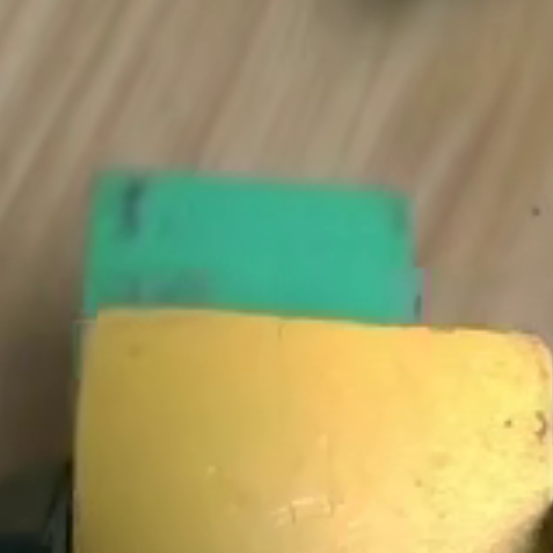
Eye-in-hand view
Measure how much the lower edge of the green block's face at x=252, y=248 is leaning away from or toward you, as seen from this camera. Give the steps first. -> Normal (right, down, forward): [0.01, -0.60, -0.80]
Result: toward me by 38 deg
